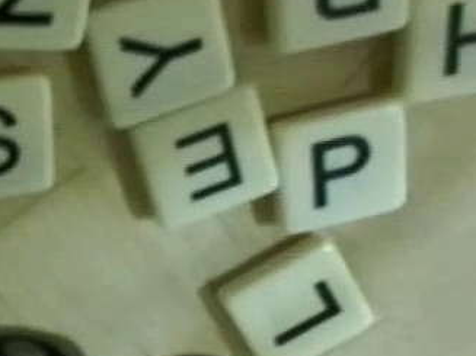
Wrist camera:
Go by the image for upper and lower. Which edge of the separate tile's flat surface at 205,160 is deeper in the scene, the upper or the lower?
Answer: Lower
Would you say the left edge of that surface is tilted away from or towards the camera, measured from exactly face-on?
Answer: Towards
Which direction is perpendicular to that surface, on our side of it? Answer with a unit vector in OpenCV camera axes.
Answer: [0.42, 0.37, -0.83]
